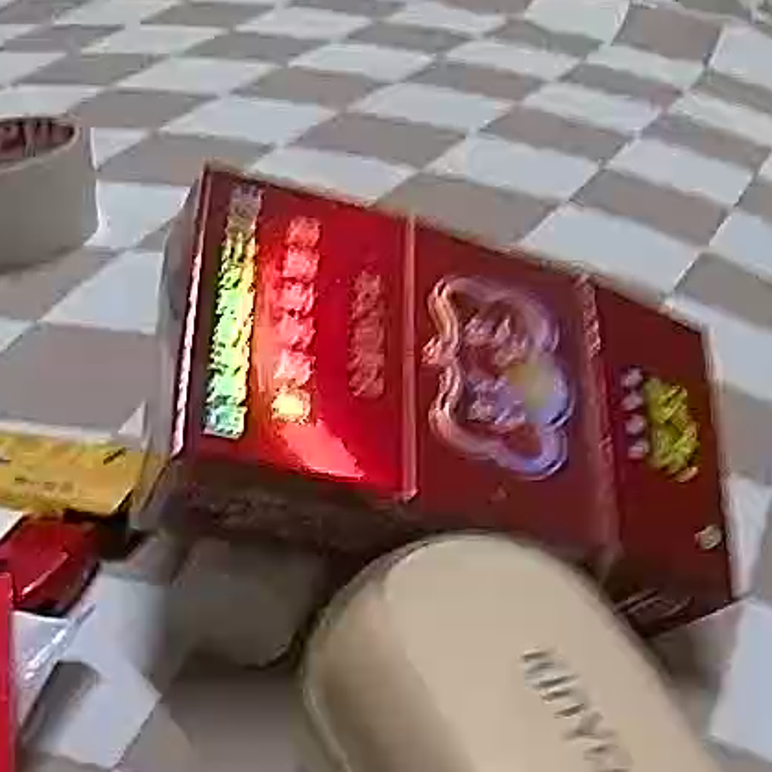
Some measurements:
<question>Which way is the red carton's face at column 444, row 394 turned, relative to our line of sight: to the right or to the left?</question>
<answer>right</answer>
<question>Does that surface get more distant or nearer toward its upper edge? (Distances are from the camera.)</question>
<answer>more distant</answer>
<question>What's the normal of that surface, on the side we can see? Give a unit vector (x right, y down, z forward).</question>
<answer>(0.37, -0.57, -0.73)</answer>
